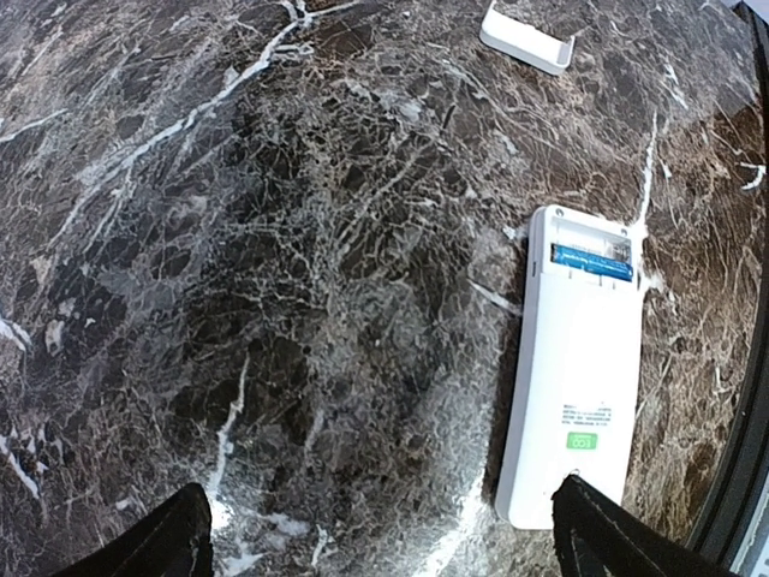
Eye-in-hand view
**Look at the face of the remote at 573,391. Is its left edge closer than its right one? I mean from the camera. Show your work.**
Normal (right, down, forward): (0.09, -0.24, -0.97)
Result: yes

